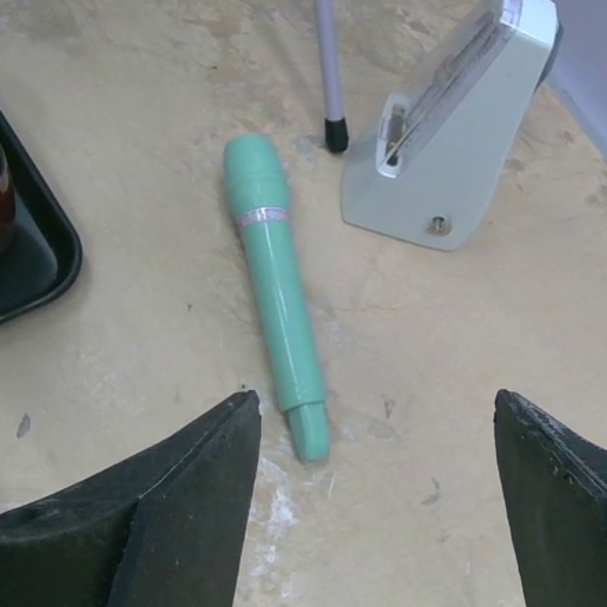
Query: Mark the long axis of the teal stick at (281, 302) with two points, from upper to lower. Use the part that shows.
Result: (244, 135) and (318, 462)
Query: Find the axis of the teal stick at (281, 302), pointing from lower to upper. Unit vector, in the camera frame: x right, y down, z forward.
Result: x=-0.22, y=-0.94, z=0.25
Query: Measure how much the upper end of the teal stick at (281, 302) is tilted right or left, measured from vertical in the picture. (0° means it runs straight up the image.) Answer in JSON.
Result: {"direction": "left", "degrees": 13}
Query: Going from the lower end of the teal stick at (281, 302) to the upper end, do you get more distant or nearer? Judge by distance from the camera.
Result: More distant
